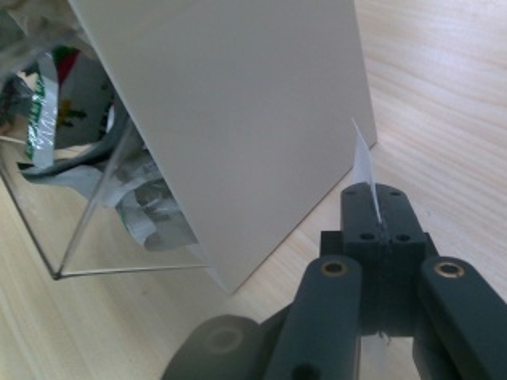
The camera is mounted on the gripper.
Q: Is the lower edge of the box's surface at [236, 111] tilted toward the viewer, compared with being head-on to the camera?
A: No.
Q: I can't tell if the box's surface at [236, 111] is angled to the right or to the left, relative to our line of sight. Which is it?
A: Right.
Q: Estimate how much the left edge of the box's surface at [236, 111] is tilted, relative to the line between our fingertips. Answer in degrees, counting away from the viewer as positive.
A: -48
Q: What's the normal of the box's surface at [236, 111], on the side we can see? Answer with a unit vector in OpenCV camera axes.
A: (0.61, 0.44, -0.66)
